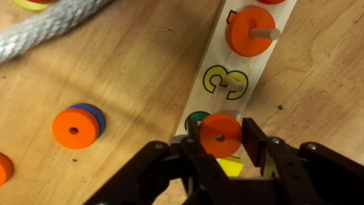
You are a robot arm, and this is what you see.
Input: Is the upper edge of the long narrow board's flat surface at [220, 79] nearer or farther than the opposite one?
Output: Nearer.
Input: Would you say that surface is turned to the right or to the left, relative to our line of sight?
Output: To the right.
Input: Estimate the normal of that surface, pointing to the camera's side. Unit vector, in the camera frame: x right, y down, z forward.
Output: [0.11, 0.36, -0.93]
